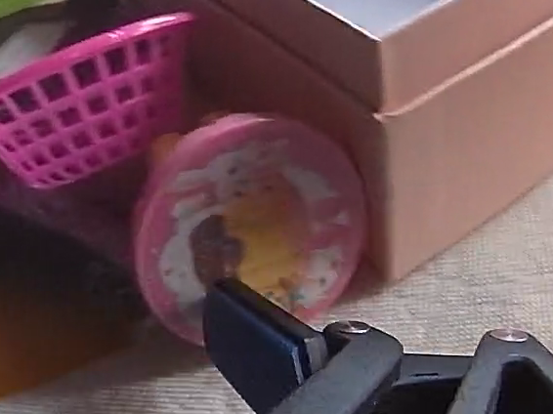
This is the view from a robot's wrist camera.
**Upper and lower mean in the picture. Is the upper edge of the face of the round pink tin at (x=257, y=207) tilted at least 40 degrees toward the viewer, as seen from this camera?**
No.

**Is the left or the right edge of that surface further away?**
The right edge.

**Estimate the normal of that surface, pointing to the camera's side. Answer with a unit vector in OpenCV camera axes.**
(0.40, 0.31, -0.86)

